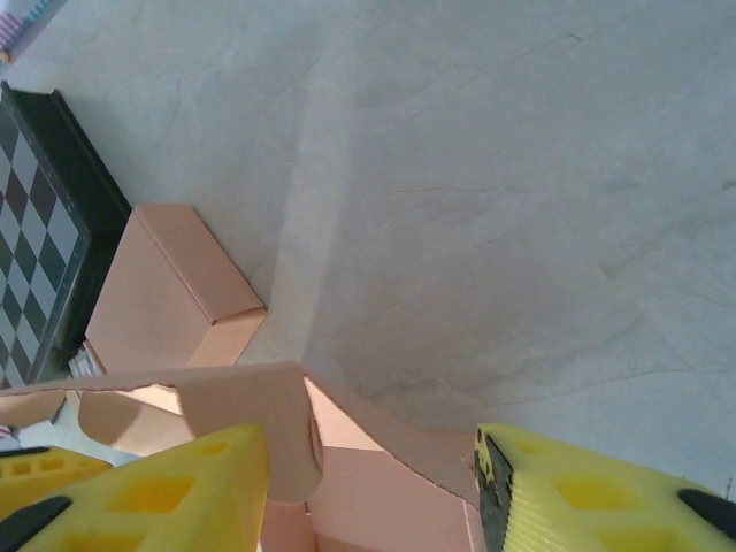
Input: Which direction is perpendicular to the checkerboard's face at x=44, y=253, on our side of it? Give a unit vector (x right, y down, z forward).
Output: (-0.55, 0.16, -0.82)
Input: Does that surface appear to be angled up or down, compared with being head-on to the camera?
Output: Down
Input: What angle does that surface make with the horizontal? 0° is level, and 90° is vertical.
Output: 0 degrees
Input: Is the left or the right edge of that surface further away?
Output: Left
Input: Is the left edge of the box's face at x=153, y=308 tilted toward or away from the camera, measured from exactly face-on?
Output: Away
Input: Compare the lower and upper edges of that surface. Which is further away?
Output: Lower
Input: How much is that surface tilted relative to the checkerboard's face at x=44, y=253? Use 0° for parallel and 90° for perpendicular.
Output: 0 degrees
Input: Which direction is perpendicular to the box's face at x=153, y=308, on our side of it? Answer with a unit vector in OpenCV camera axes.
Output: (-0.55, 0.16, -0.82)
